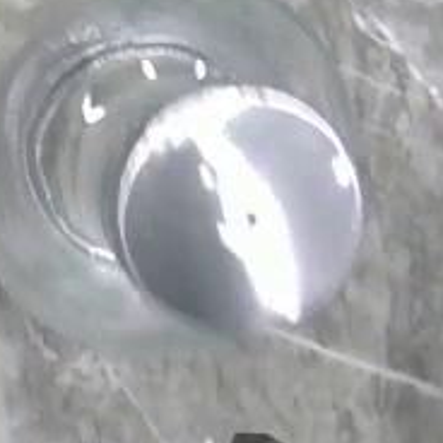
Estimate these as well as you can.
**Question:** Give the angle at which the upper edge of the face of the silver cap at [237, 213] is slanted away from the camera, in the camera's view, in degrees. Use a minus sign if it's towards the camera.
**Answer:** -6

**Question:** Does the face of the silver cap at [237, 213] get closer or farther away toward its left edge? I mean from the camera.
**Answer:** Closer

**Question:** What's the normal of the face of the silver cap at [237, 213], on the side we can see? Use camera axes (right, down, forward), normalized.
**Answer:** (0.16, 0.11, -0.98)

